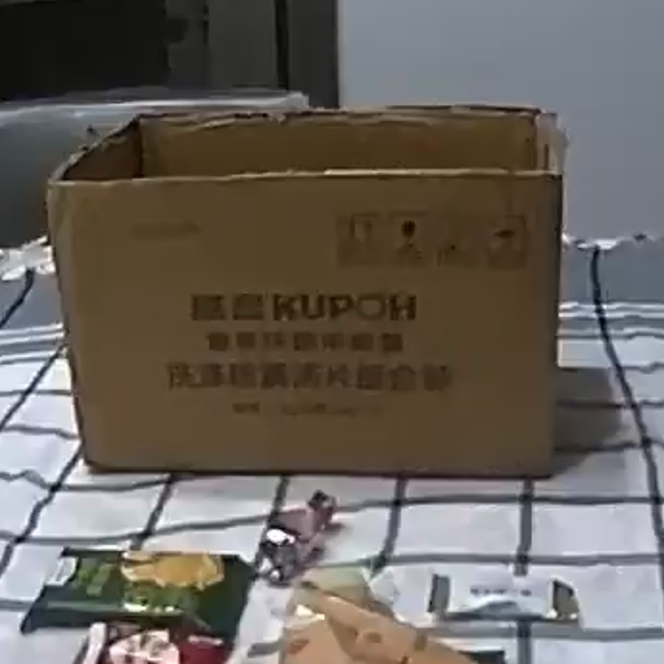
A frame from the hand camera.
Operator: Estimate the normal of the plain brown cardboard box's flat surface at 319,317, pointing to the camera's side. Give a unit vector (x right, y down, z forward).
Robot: x=-0.14, y=0.40, z=-0.91
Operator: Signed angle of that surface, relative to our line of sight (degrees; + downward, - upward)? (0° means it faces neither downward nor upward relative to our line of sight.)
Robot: 23
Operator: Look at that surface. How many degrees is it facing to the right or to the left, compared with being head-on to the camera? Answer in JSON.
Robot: {"direction": "left", "degrees": 9}
